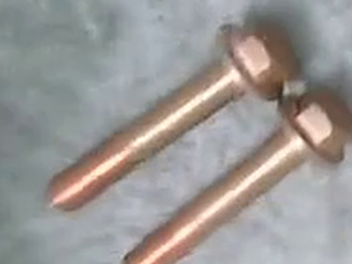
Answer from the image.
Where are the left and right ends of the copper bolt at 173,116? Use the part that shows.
51,204 and 286,35
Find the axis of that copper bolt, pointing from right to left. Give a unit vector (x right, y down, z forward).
x=-0.65, y=0.51, z=0.56
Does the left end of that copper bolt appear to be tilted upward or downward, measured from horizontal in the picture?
Down.
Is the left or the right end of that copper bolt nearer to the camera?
Right.
